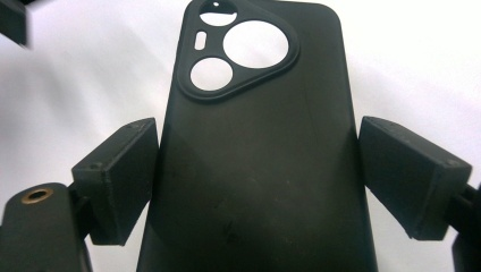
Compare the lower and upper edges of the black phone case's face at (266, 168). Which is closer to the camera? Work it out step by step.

Normal (right, down, forward): (0.04, -0.38, -0.92)
Result: Lower

